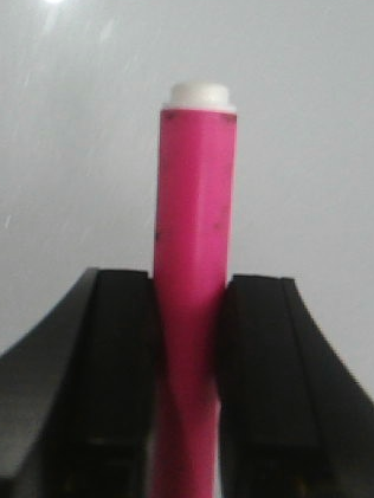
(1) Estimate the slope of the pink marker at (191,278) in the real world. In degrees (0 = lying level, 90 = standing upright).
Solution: 10 degrees
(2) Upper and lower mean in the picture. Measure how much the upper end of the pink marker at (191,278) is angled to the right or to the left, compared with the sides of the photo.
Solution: to the right by 1 degree
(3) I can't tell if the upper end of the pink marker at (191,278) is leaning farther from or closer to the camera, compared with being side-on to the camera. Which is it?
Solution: closer to the camera
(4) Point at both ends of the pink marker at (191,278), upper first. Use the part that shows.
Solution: (194,83) and (186,497)
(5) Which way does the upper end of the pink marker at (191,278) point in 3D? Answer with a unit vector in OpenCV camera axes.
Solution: x=0.02, y=-0.98, z=-0.21
